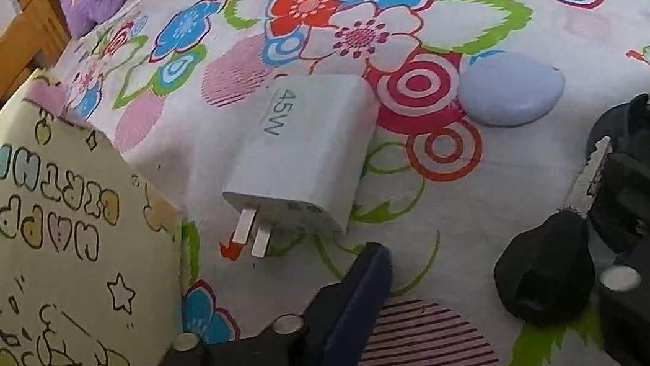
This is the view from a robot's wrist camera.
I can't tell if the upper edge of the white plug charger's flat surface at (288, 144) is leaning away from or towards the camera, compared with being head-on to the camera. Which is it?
Away
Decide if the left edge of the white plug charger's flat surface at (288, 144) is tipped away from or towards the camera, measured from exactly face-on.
Away
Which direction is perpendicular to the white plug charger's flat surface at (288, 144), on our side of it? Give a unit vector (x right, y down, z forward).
[-0.35, -0.50, -0.79]
